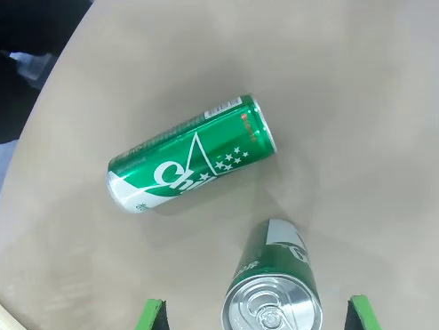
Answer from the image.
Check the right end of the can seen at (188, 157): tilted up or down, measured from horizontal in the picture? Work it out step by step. Ends: right (265, 120); left (112, 197)
Result: Up.
